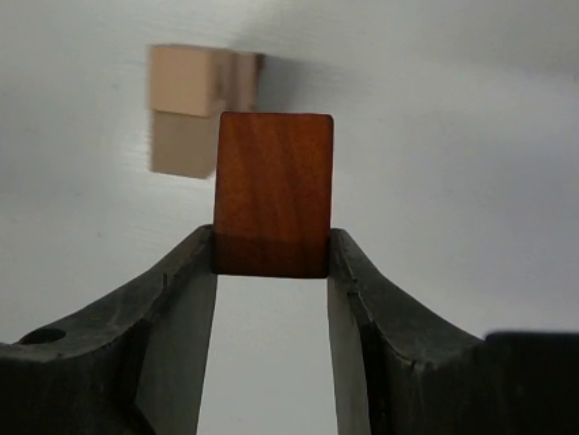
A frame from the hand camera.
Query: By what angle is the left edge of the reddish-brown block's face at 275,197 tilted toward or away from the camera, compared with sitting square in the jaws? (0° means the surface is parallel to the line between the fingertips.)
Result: 1° away.
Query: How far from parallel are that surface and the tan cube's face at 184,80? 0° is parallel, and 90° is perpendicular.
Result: 22°.
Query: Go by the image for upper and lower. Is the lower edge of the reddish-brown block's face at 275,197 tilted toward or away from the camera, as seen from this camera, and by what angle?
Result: 3° toward.
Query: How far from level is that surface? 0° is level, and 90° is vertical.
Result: 23°.
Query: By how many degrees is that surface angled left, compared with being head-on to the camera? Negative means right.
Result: 3
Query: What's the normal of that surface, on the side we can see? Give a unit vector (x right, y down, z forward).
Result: [-0.03, -0.02, -1.00]
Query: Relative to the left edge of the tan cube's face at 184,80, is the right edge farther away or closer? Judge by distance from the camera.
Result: Closer.
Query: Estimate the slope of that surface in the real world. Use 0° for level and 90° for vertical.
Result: 1°.
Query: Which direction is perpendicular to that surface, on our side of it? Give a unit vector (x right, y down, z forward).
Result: [-0.20, 0.32, -0.93]
